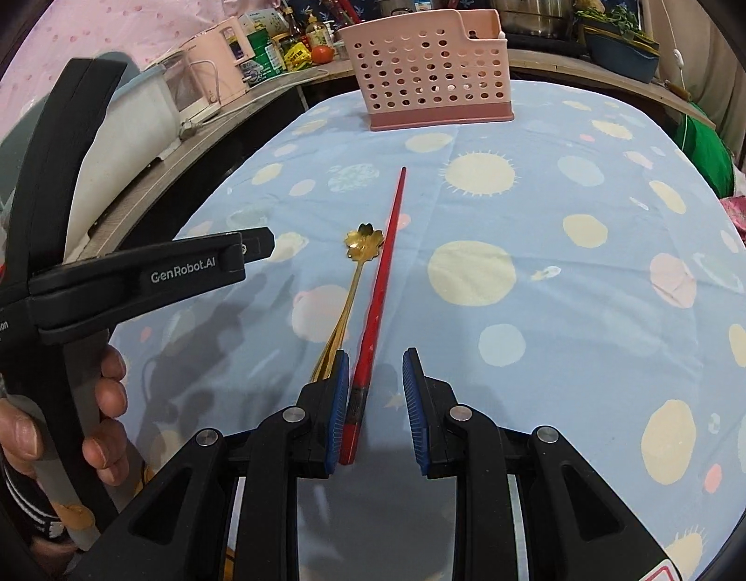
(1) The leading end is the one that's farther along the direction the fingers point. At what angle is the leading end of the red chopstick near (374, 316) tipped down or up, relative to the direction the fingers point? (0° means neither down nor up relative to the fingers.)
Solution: up by 39 degrees
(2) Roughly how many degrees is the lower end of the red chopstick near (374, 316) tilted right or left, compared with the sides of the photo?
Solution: left by 12 degrees
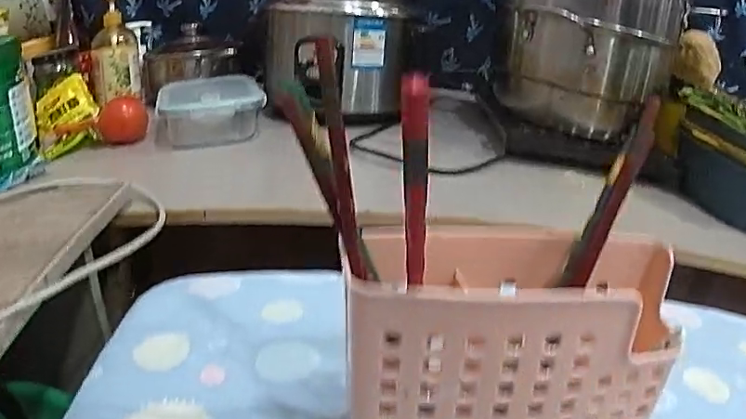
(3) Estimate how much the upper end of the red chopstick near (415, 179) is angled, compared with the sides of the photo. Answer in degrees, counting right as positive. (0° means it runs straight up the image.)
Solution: 0
